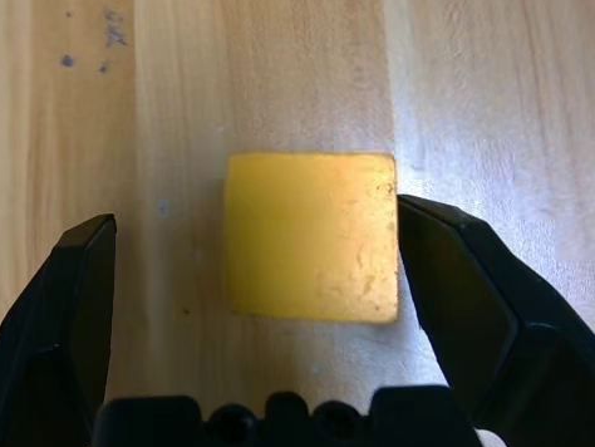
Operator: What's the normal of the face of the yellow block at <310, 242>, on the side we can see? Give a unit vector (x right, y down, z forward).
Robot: (-0.01, -0.06, -1.00)
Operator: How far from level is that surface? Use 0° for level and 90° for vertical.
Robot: 2°
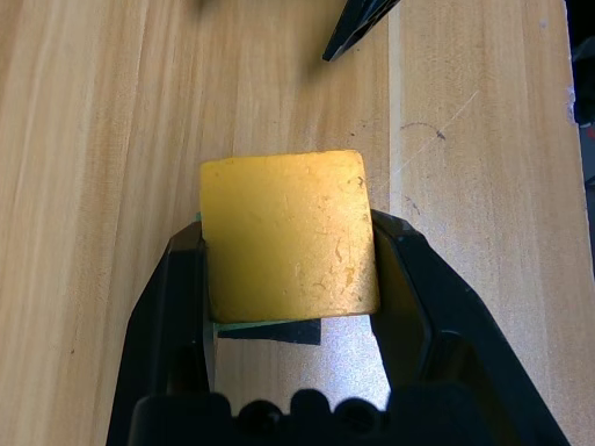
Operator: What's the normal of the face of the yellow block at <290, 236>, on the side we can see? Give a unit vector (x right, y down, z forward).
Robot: (0.05, -0.20, -0.98)
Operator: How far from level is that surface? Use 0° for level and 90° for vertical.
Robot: 1°
